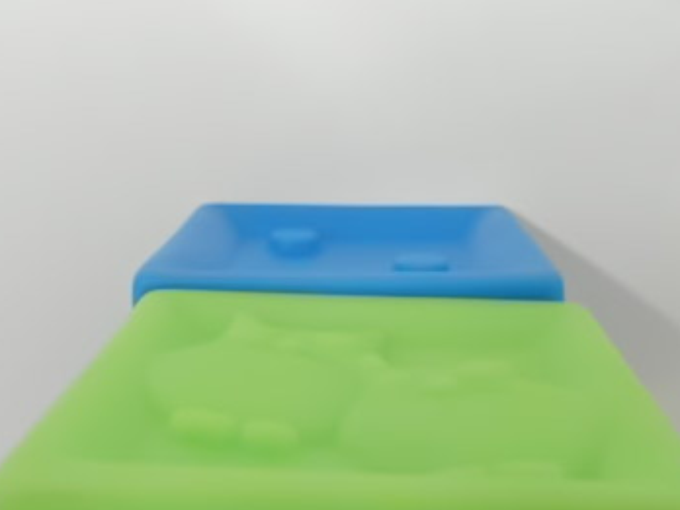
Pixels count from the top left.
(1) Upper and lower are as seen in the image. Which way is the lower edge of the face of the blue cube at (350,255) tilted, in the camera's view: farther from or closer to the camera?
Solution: Closer to the camera
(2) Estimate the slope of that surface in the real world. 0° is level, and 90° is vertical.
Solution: 89°
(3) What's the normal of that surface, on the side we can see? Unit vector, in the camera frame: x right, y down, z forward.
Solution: (0.03, -0.97, -0.22)
